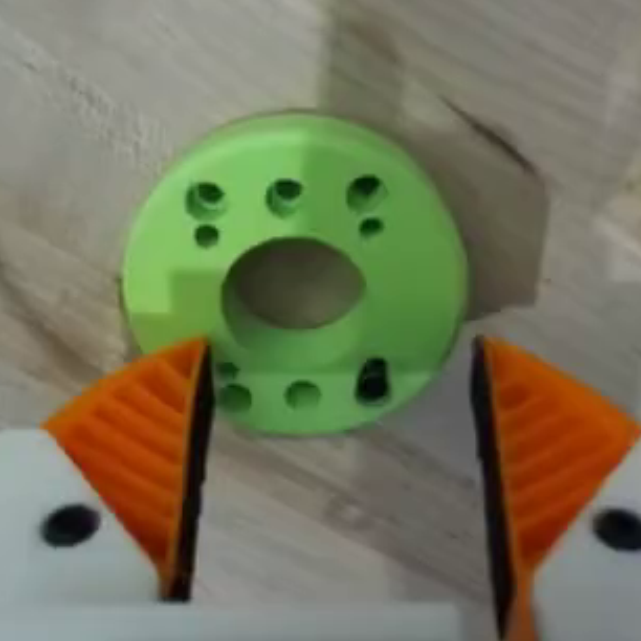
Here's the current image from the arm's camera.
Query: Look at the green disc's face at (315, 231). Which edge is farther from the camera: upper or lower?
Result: Lower.
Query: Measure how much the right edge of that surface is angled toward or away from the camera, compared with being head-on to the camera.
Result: 1° toward.
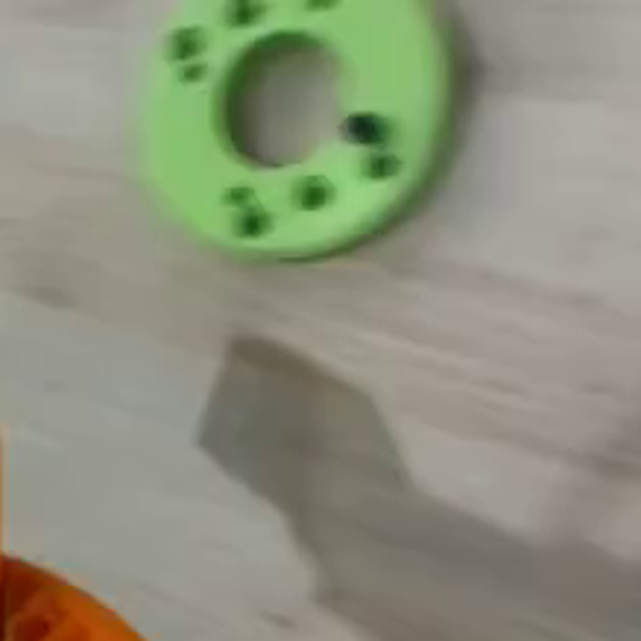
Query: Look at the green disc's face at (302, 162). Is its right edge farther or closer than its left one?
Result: Closer.
